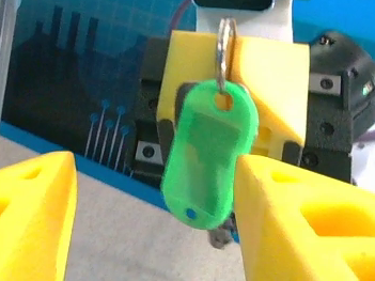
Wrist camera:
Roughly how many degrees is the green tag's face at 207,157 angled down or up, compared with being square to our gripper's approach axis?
20 deg up

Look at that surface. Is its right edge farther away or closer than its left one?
closer

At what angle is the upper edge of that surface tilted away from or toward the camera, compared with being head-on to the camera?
24 deg toward the camera

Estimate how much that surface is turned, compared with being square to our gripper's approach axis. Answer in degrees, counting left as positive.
27

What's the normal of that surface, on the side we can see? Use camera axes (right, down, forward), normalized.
[-0.37, 0.35, -0.86]

